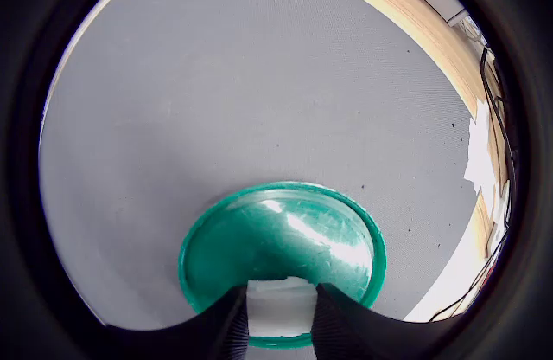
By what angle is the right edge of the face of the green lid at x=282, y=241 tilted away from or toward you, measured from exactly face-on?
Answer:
3° away.
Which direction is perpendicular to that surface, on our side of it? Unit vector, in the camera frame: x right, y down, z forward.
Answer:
[0.03, 0.04, -1.00]
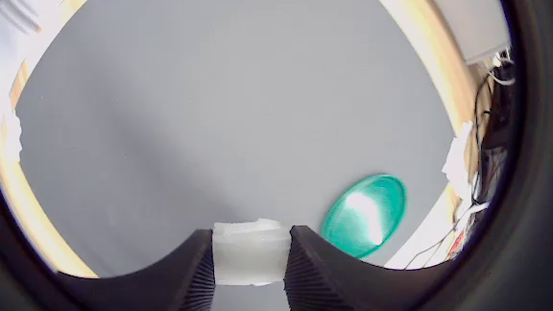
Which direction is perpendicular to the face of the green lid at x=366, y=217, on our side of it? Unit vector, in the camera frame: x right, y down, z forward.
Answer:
[0.18, 0.09, -0.98]
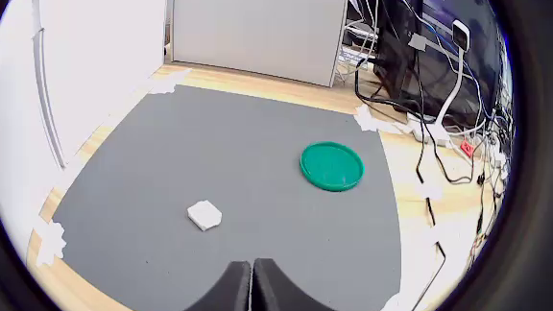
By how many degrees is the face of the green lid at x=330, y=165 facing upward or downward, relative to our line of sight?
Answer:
48° up.
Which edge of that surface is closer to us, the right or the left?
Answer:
Left.
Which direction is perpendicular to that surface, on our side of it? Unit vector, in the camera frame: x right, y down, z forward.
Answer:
[0.13, -0.74, -0.66]
